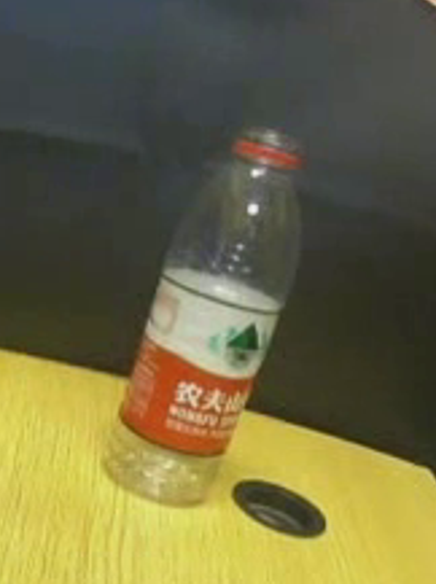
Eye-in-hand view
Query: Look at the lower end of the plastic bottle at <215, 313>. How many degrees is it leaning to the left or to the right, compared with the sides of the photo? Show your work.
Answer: Ends: lower <148, 498>; upper <269, 129>
Result: 18° left.
